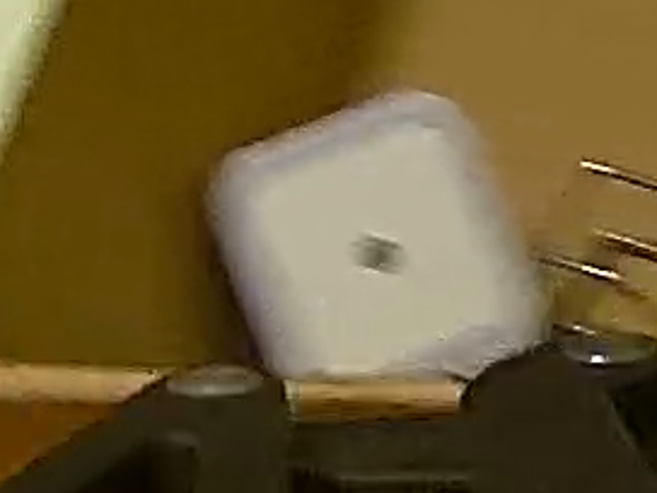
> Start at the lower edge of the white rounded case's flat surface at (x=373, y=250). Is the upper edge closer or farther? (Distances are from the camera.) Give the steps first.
Normal (right, down, forward): [-0.19, -0.17, -0.97]
Result: farther
